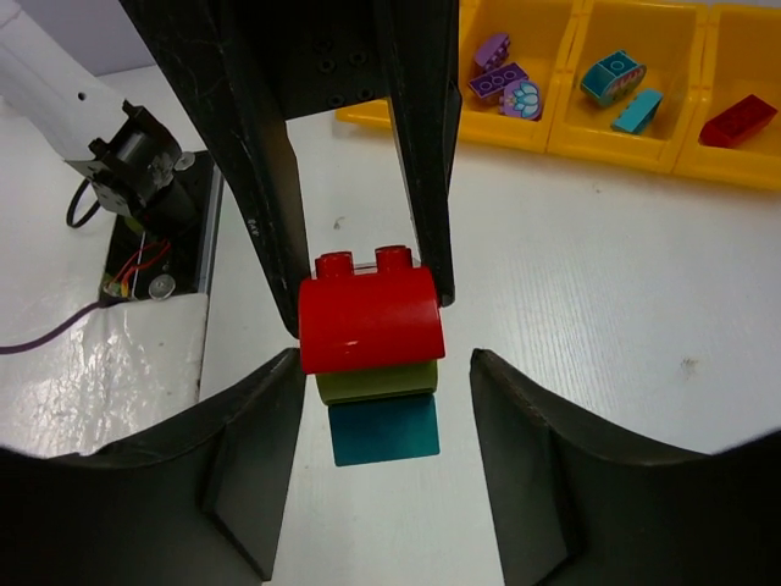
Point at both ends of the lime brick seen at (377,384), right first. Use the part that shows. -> (438,376) and (316,391)
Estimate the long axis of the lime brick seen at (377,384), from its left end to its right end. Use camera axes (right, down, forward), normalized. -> [0.99, -0.14, -0.08]
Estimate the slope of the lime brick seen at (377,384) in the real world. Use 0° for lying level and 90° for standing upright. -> 0 deg
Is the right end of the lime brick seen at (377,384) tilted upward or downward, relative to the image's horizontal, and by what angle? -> up by 7 deg
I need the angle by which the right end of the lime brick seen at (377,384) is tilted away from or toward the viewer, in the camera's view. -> toward by 8 deg
